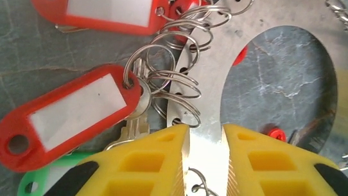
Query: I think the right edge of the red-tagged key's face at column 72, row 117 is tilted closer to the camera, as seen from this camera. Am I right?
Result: no
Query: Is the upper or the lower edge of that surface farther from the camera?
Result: the lower edge
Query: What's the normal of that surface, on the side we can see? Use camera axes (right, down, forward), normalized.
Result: (0.55, 0.08, -0.83)
